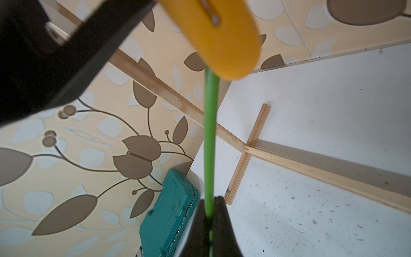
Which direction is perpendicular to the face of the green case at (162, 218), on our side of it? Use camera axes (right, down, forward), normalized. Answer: [-0.72, -0.43, -0.55]
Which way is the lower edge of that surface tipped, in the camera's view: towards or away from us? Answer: towards
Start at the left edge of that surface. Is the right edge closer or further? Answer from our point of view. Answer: closer
